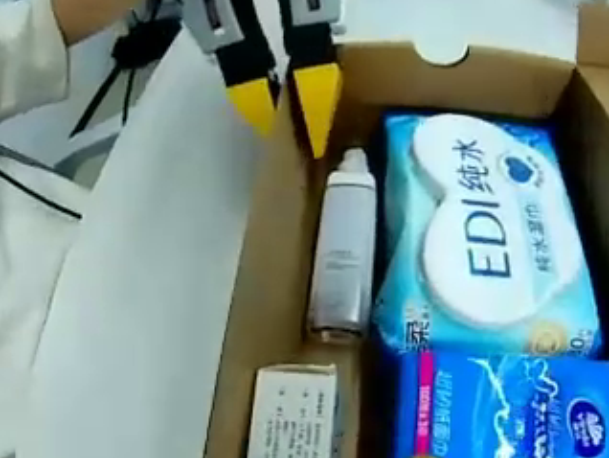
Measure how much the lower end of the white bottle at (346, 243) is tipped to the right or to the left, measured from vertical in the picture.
5° left
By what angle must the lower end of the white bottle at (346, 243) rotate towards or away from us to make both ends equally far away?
turn it 36° away from us
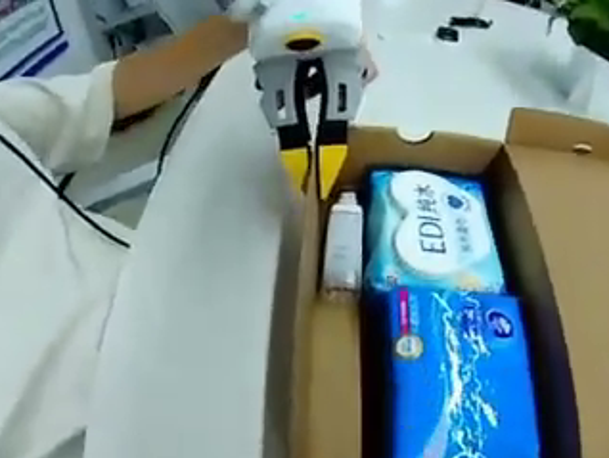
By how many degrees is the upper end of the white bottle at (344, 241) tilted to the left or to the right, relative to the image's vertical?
3° right
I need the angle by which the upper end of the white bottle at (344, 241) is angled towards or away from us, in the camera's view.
44° away
